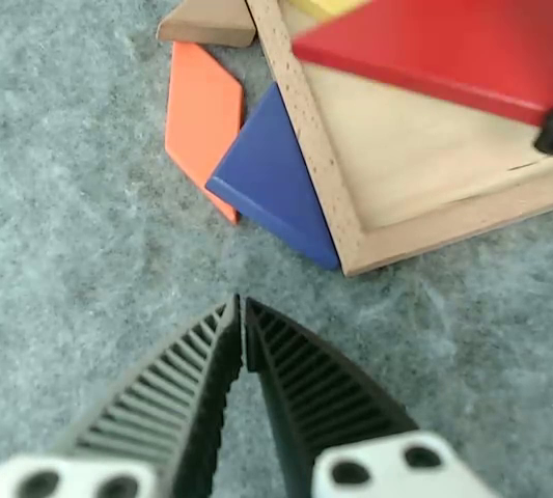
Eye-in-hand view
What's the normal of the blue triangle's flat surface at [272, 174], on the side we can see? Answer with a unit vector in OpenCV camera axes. x=-0.02, y=-0.18, z=-0.98
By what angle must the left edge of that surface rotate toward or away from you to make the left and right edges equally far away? Turn it toward me by 1 degree
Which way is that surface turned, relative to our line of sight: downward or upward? Upward
